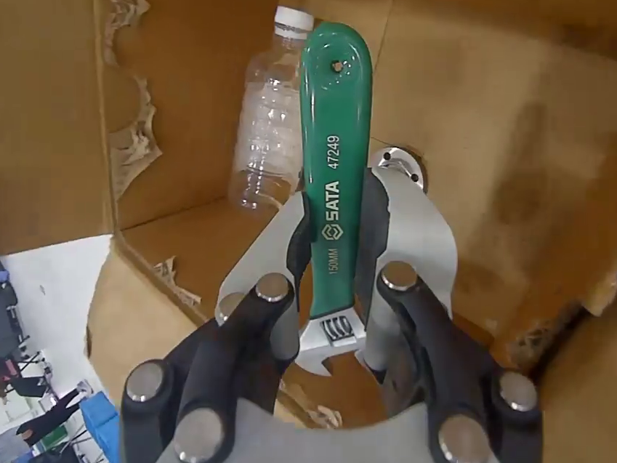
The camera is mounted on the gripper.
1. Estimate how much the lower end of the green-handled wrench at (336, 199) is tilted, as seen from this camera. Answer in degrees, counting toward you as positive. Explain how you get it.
Ends: lower (333, 374); upper (337, 23)
Axis, upper to lower (right, down, forward): (0.03, 0.84, 0.55)
Result: -36
